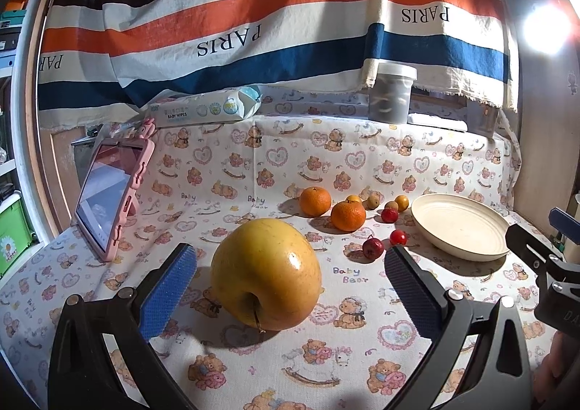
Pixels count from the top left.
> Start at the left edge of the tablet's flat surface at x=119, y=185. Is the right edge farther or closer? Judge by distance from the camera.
closer
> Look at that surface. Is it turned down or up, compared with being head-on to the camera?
up
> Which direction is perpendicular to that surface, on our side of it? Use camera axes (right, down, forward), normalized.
x=-0.32, y=-0.30, z=-0.90
